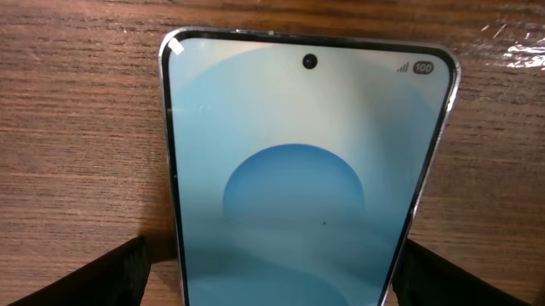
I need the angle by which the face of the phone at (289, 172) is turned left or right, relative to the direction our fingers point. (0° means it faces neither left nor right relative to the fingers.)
right by 1°
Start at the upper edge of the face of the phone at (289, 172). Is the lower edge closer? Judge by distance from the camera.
nope
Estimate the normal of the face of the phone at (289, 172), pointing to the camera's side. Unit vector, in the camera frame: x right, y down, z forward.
[0.02, 0.37, -0.93]
